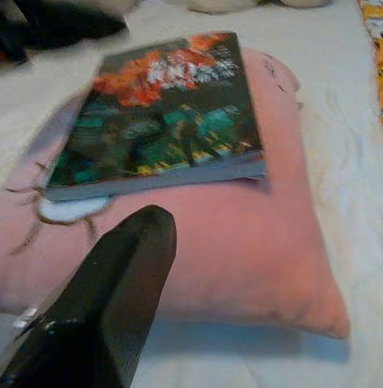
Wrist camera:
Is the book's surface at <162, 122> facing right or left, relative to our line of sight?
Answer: left
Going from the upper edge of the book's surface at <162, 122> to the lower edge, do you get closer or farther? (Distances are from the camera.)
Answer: closer
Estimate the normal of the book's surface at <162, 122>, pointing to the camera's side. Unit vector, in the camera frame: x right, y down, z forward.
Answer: [-0.26, -0.65, -0.71]
